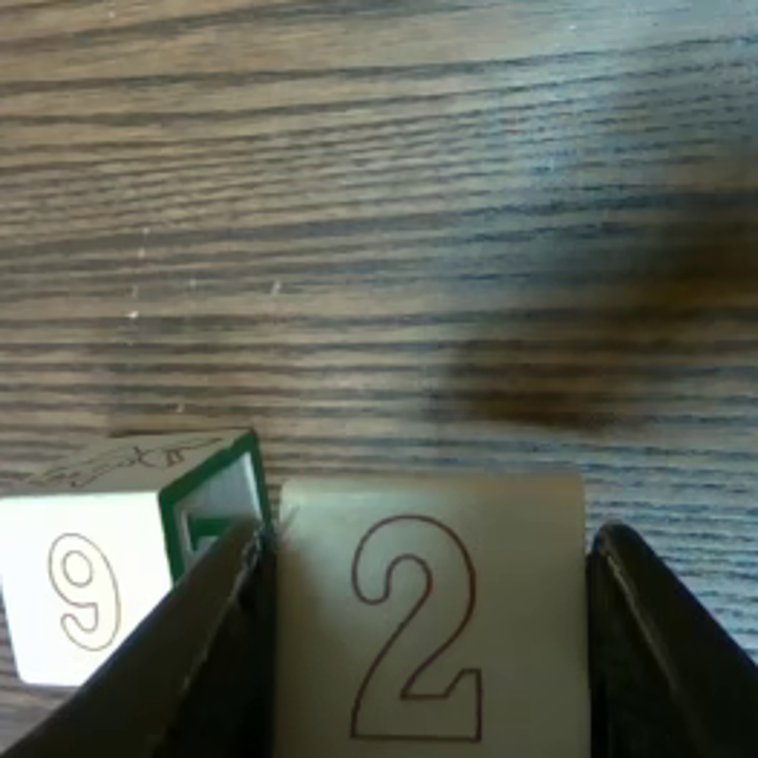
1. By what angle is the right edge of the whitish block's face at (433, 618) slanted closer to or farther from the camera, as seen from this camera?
Closer by 1 deg
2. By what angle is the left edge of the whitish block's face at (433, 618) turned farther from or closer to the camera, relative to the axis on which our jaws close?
Farther by 1 deg
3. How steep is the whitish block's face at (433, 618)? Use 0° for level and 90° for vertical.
32 deg
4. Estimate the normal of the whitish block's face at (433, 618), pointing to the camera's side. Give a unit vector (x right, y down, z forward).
[-0.07, -0.24, -0.97]
